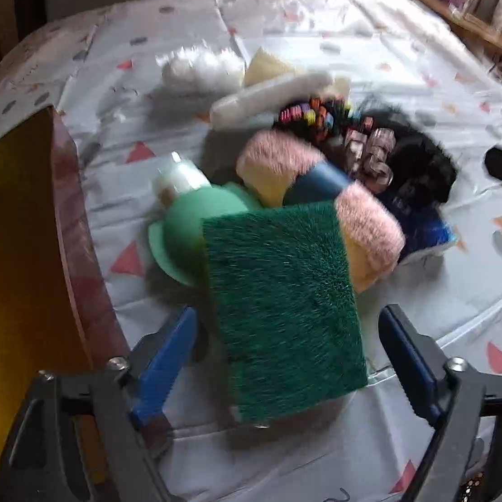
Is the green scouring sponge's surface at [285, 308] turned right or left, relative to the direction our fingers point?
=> right
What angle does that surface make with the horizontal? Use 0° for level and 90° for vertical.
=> 14°
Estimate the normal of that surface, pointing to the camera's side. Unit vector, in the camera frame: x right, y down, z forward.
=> x=0.06, y=-0.16, z=-0.99
